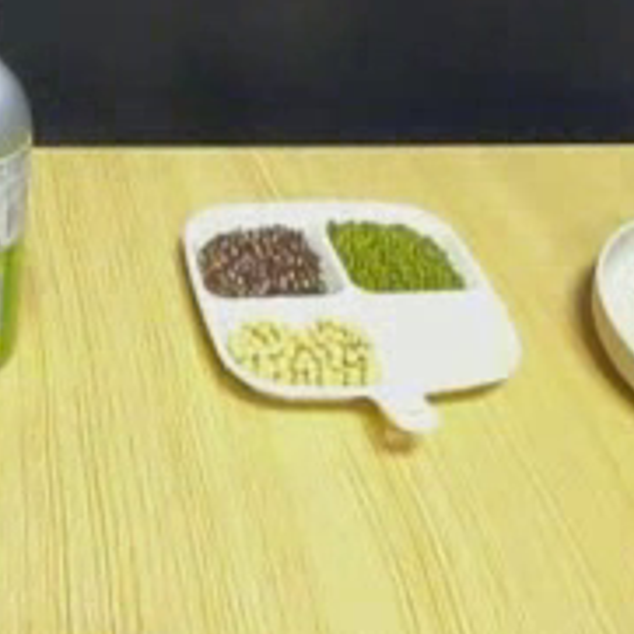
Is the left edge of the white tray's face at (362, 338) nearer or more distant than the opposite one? Nearer.
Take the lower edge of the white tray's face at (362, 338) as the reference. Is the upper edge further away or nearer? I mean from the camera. Further away.
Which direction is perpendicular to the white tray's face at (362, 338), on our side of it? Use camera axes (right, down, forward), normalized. x=0.19, y=-0.74, z=-0.64
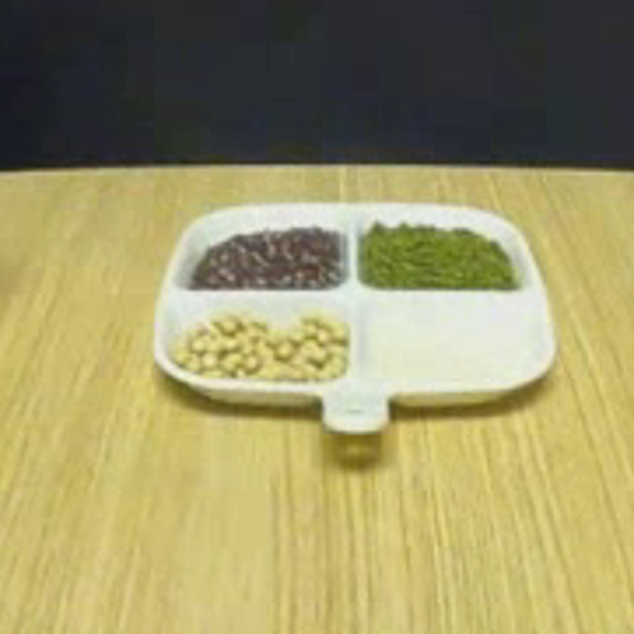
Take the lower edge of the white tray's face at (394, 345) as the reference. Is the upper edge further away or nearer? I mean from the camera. Further away.
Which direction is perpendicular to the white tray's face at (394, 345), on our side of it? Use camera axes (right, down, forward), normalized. x=-0.03, y=-0.86, z=-0.52
